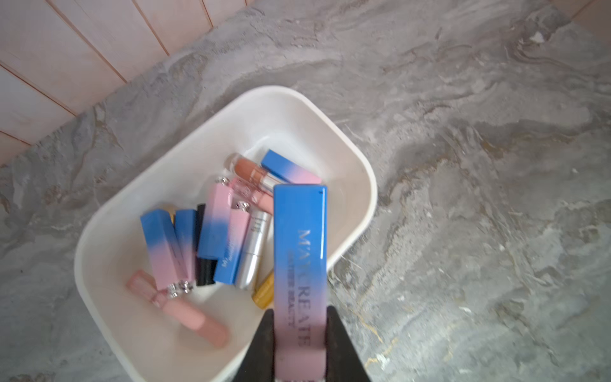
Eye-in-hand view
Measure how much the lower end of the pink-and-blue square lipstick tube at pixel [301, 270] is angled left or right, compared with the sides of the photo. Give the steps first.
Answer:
Ends: lower [300, 380]; upper [300, 184]
Result: 0°
